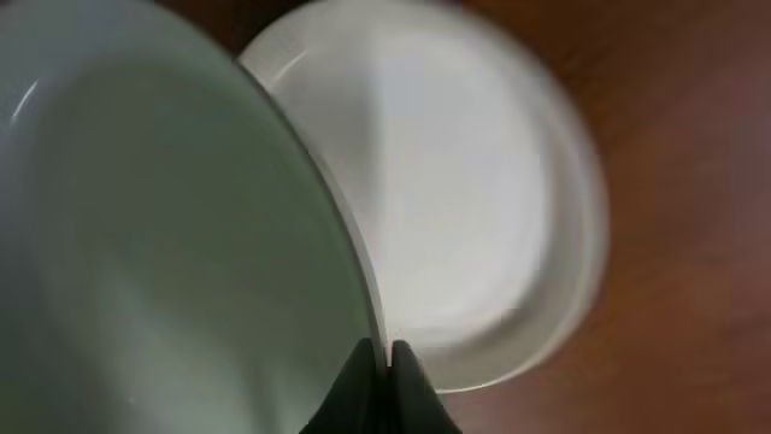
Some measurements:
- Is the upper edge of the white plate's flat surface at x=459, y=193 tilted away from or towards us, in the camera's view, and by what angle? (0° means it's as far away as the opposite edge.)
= Towards by 20 deg
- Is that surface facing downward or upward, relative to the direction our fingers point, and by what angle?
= 0 deg
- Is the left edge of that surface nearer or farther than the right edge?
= Farther
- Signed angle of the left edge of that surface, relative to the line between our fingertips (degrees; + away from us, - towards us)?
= 24
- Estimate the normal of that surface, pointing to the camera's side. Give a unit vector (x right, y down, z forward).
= [-0.41, 0.38, -0.83]
